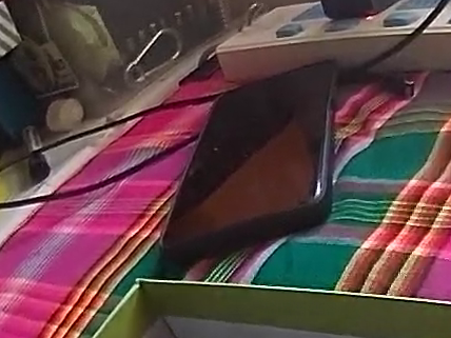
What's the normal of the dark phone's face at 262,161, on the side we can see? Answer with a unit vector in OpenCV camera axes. (-0.40, -0.82, -0.42)
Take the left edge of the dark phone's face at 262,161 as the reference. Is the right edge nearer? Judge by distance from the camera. yes
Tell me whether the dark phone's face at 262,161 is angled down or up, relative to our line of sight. up
